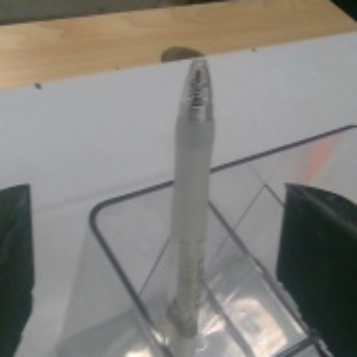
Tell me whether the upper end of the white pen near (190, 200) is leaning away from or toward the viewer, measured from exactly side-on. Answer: toward
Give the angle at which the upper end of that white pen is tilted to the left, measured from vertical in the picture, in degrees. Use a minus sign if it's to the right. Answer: -3
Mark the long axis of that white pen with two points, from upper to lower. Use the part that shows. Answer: (197, 60) and (183, 336)
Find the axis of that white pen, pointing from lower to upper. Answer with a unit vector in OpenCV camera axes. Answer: (0.03, -0.91, -0.41)
